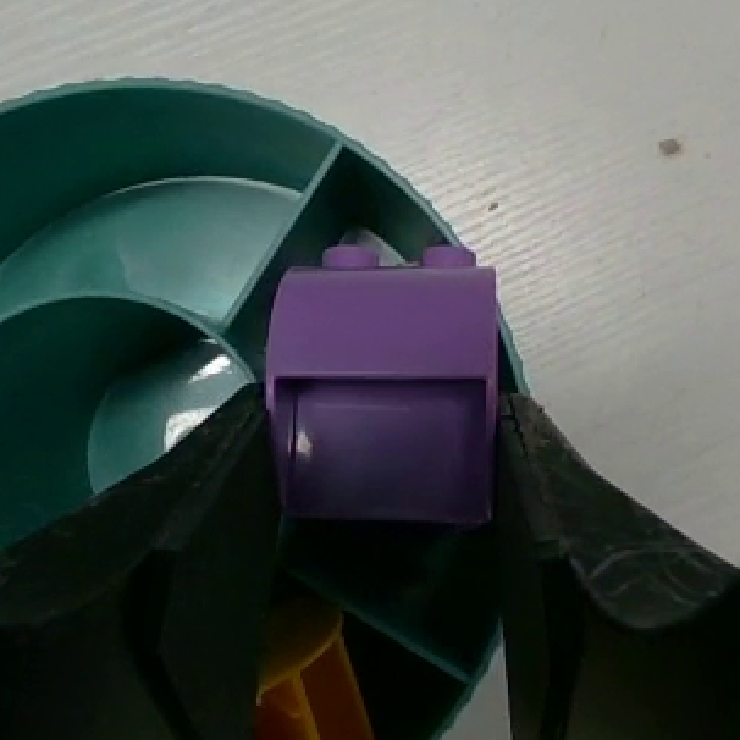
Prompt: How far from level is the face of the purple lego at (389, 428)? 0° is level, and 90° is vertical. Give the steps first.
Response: Normal (right, down, forward): [-0.13, 0.13, -0.98]
Up: [-0.02, -0.03, -1.00]
Result: 11°.

